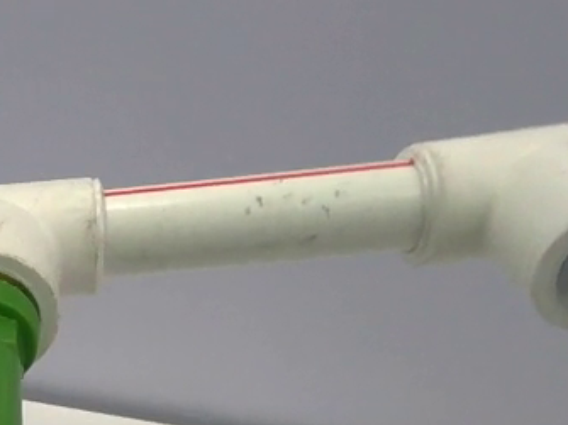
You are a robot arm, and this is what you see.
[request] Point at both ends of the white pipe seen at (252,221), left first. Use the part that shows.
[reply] (103,239) and (422,202)
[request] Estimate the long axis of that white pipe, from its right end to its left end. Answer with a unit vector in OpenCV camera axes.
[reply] [-0.95, 0.07, -0.30]
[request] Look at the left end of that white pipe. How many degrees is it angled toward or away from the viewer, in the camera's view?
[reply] toward the viewer by 16°
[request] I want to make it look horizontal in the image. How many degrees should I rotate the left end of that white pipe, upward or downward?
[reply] turn it upward by 7°
